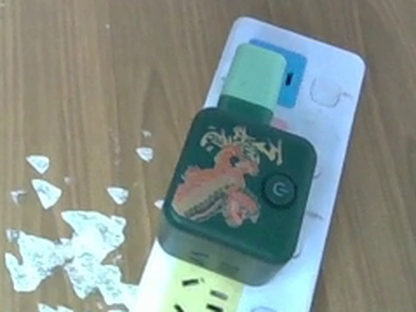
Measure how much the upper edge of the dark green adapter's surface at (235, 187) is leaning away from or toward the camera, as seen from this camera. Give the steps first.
Normal (right, down, forward): x=0.11, y=-0.32, z=-0.94
Result: Away by 17°
